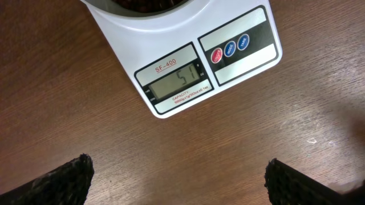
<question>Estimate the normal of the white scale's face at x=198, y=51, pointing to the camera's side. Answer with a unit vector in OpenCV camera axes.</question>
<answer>[0.03, 0.37, -0.93]</answer>
